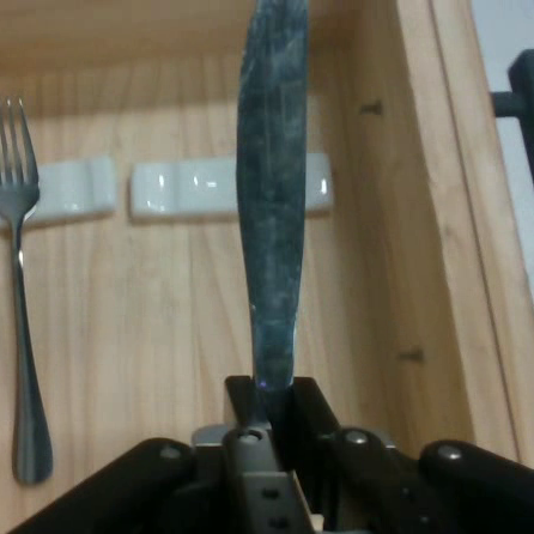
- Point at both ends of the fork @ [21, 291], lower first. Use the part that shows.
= [32, 483] and [7, 99]
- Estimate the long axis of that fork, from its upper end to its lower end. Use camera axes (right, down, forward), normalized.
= (0.13, 0.97, -0.22)
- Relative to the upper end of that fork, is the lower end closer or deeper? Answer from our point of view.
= closer
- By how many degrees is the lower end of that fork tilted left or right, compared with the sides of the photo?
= right by 4°
